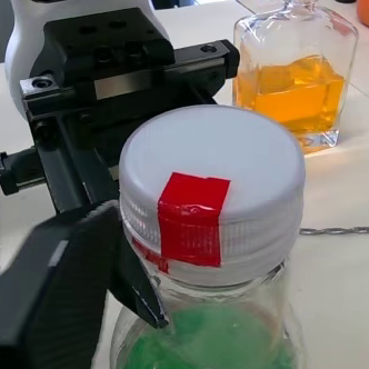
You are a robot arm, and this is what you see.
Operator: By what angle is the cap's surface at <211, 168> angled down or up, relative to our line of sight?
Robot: Up by 48 degrees.
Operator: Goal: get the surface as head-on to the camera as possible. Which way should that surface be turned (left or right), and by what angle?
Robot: 0 degrees.
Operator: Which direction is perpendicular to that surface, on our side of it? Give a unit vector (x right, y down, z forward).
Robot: [-0.04, -0.71, -0.70]
